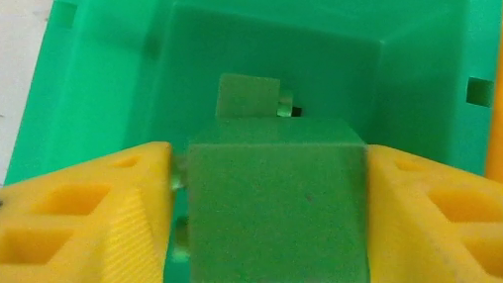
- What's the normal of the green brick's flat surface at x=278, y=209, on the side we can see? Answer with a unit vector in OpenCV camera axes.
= [0.03, 0.14, -0.99]
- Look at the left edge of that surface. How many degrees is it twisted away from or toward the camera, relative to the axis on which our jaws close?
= Toward the camera by 4 degrees.
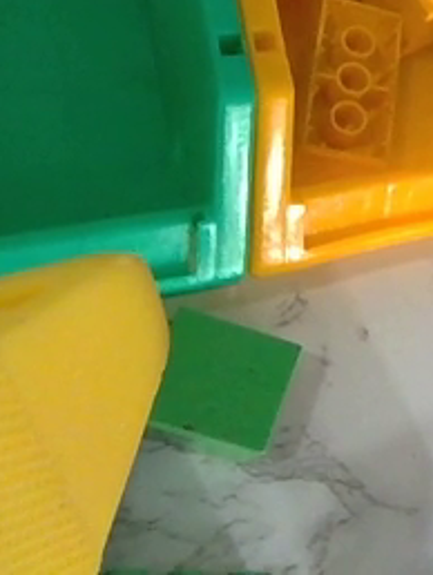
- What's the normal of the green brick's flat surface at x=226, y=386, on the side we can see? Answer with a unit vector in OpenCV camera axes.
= [0.16, -0.22, -0.96]
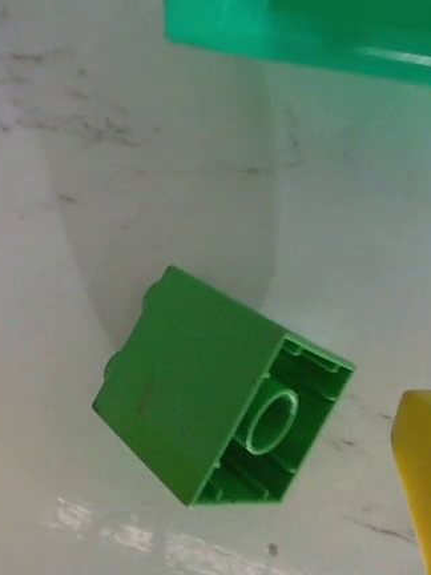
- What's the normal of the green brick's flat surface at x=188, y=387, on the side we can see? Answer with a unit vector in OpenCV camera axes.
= [-0.53, -0.29, -0.80]
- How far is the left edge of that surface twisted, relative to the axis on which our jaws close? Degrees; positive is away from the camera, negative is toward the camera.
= 36
